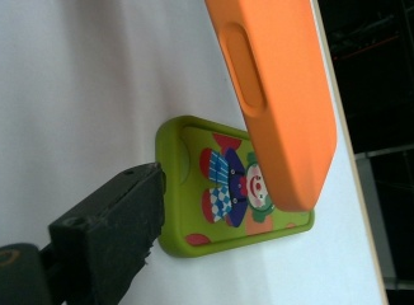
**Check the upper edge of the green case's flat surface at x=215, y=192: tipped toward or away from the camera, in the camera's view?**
away

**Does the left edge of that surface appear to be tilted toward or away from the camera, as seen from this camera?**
toward

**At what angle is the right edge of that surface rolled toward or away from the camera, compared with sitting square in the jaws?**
away by 54°

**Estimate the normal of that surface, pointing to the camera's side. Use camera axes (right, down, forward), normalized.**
x=0.69, y=-0.19, z=-0.69

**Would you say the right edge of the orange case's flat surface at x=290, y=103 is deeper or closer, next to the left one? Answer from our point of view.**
deeper

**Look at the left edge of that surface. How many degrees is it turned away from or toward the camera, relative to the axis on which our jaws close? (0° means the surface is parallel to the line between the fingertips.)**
toward by 61°

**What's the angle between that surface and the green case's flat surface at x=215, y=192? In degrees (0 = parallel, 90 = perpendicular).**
7°

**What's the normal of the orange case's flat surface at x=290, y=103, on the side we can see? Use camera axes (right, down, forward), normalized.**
x=0.77, y=-0.12, z=-0.63

